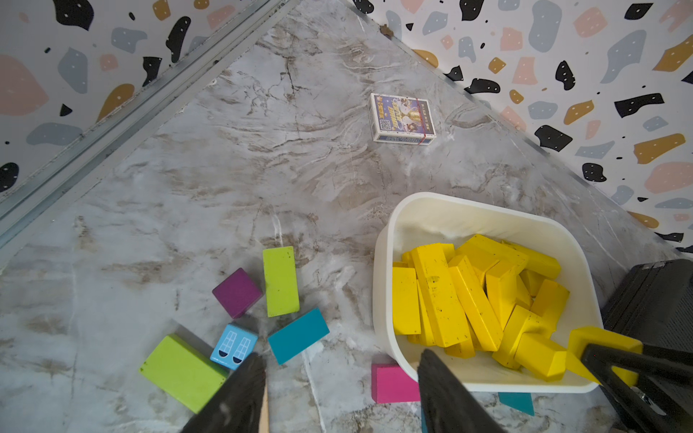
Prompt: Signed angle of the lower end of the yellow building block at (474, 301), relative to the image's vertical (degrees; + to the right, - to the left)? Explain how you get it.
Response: Ends: lower (498, 350); upper (454, 259)
Result: 26

